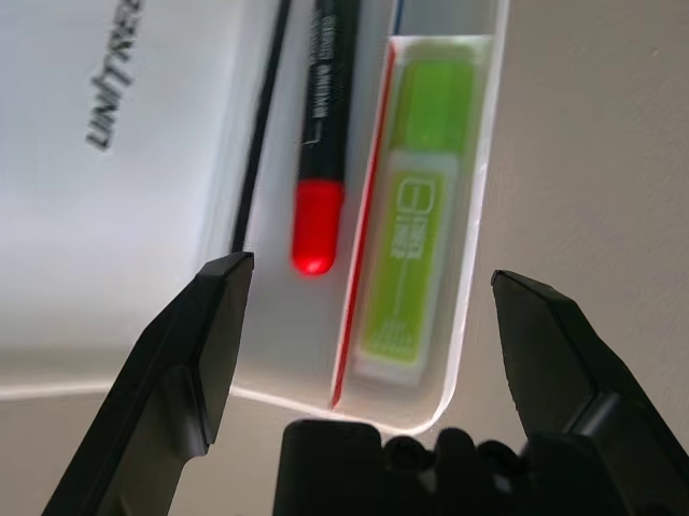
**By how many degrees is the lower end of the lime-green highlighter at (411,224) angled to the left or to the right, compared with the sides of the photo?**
to the left by 9°

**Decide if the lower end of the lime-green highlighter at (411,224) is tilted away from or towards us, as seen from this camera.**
towards us

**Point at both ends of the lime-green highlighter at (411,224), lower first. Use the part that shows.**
(385,380) and (439,57)

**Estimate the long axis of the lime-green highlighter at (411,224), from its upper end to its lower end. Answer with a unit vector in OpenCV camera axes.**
[-0.18, 0.98, -0.09]

